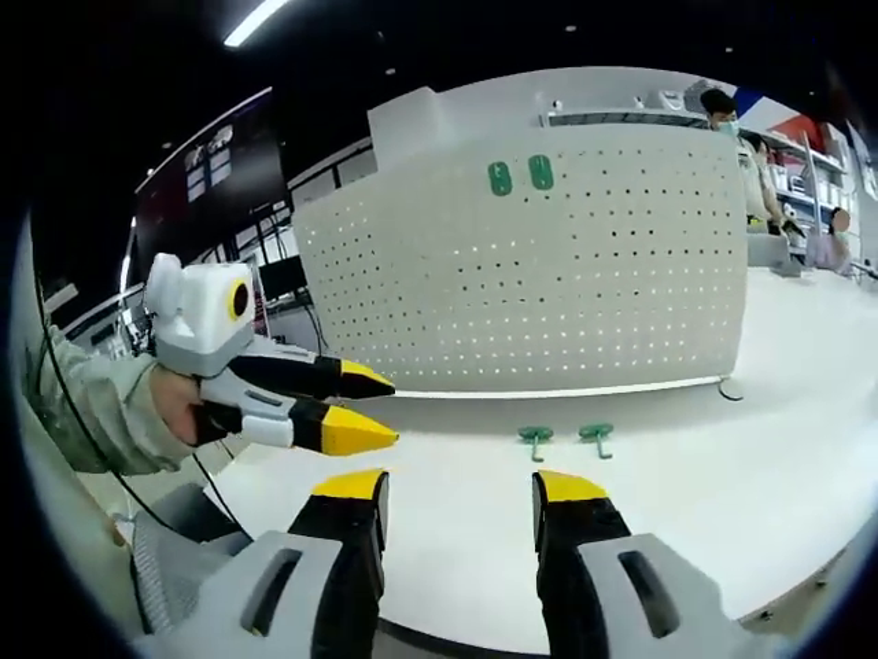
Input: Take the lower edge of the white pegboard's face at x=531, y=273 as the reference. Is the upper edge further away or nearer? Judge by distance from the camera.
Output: Nearer.
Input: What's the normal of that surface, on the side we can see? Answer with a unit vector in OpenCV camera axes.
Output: x=-0.35, y=0.39, z=-0.85
